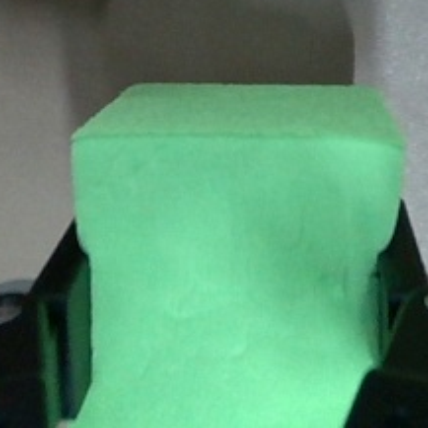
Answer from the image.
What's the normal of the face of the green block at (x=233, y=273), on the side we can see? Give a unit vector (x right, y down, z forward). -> [-0.07, 0.33, -0.94]
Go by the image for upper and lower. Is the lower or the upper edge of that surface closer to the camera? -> Upper
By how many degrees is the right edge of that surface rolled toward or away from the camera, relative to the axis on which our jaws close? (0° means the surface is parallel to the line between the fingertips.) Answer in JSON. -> {"direction": "away", "degrees": 1}
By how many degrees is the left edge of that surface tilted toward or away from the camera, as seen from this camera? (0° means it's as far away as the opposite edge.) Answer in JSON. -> {"direction": "away", "degrees": 3}
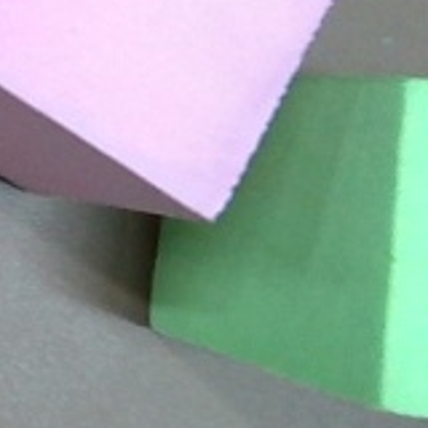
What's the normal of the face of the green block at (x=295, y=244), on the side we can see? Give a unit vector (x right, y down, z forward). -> [-0.77, -0.11, -0.62]
